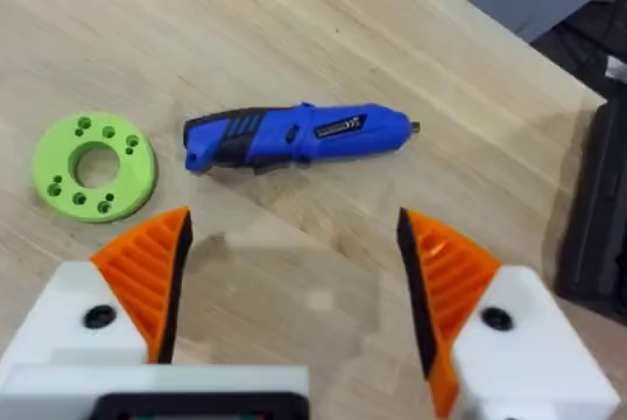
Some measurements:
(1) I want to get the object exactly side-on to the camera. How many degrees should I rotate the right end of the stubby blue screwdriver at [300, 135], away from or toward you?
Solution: Turn it 15° toward me
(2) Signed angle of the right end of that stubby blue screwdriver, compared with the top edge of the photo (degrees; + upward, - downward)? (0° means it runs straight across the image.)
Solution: 5
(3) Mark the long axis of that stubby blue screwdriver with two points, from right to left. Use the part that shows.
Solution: [419, 125] and [183, 146]
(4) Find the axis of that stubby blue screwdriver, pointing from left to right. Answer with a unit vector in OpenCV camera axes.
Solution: (0.96, -0.12, 0.25)
